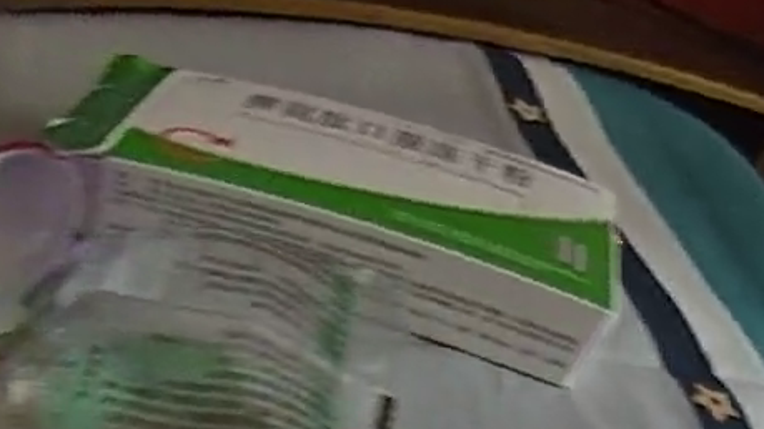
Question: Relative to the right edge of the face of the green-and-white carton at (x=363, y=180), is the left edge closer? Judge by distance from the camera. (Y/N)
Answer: Y

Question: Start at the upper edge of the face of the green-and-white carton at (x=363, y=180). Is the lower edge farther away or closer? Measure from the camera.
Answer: closer

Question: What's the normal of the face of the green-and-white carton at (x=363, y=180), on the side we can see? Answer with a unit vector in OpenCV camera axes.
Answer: (0.28, -0.81, -0.52)

